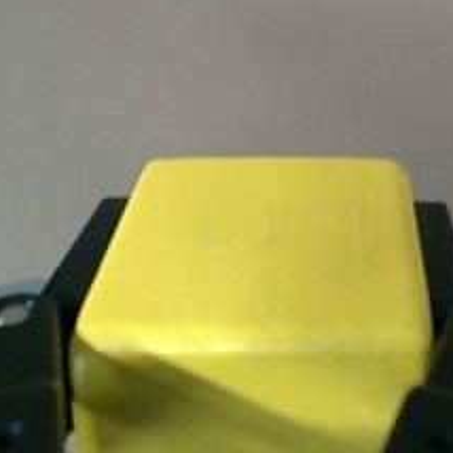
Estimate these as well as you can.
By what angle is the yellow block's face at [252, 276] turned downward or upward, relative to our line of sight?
55° up

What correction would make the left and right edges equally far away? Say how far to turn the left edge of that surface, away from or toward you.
turn it 6° toward me

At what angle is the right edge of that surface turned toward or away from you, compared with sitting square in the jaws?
1° toward

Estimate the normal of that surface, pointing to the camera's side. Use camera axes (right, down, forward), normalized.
[-0.07, -0.84, -0.53]

